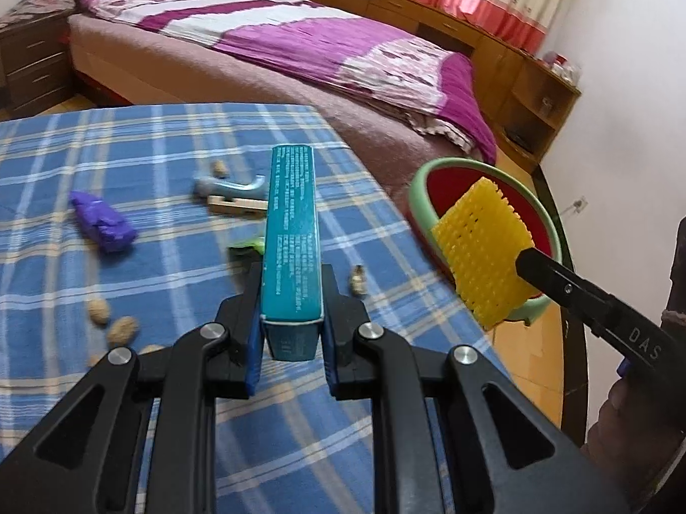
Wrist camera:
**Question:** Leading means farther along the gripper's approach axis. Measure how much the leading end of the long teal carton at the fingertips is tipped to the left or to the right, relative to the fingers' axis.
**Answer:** 0°.

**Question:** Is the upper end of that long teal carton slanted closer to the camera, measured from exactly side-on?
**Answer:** No.

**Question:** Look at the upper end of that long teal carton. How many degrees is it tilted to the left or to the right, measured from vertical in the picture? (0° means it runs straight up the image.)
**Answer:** 0°.

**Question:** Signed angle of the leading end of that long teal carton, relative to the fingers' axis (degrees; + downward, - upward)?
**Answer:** -31

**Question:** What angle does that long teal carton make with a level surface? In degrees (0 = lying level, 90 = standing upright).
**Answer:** 5°.

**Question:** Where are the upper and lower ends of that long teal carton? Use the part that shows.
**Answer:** (292, 144) and (292, 362)

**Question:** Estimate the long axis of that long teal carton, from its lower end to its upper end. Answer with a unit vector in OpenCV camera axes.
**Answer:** x=-0.10, y=-0.85, z=0.52

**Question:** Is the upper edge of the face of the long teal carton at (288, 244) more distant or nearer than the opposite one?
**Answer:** More distant.

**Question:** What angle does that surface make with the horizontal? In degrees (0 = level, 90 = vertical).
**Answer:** 16°.

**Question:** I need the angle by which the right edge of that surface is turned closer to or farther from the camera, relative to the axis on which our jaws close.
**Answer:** 3° closer.

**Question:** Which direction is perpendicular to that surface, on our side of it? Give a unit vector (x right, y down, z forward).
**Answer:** x=0.07, y=-0.54, z=-0.84

